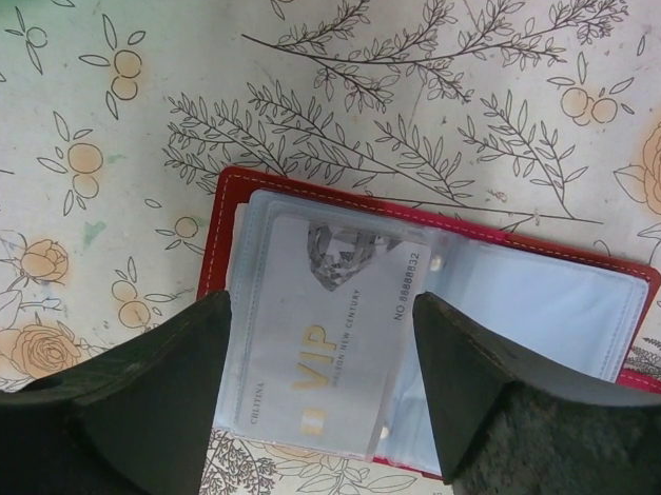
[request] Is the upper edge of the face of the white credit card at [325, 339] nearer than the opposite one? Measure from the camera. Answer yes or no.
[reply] Yes
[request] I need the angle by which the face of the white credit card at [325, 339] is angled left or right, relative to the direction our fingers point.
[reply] 0 degrees
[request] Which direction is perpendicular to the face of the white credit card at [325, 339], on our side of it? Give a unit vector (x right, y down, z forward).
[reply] (0.01, 0.25, -0.97)
